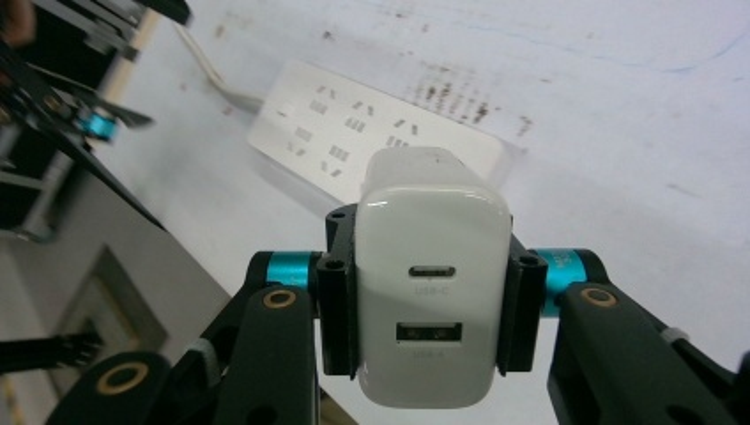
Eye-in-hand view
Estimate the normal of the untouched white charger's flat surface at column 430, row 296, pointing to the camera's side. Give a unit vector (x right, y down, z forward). (-0.02, 0.29, -0.96)
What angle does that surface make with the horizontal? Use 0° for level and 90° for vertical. 39 degrees
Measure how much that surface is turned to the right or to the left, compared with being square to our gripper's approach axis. 2 degrees left
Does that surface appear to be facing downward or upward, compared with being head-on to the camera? down
